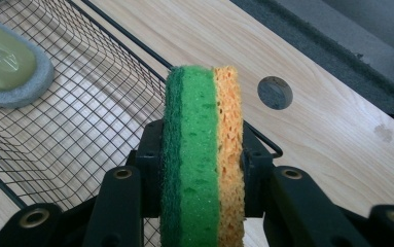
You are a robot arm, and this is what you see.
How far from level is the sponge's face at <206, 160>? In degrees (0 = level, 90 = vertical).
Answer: 3 degrees
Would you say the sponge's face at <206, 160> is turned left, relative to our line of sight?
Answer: Nope
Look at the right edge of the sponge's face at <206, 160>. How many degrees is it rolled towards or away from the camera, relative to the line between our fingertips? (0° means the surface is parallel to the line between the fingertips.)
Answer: Away from the camera by 5 degrees
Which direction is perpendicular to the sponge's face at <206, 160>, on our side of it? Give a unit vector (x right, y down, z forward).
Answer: (0.18, -0.27, -0.95)
